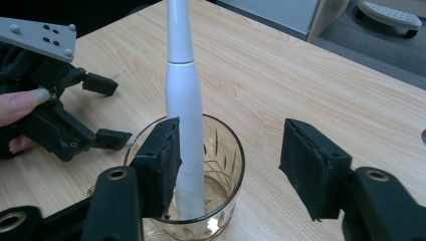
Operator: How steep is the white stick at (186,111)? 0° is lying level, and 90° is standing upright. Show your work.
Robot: Ends: upper (177,0); lower (195,218)
Axis, lower to upper (right, down, forward): [-0.03, -0.90, -0.43]
Up: [-0.02, -0.61, -0.80]
Result: 63°
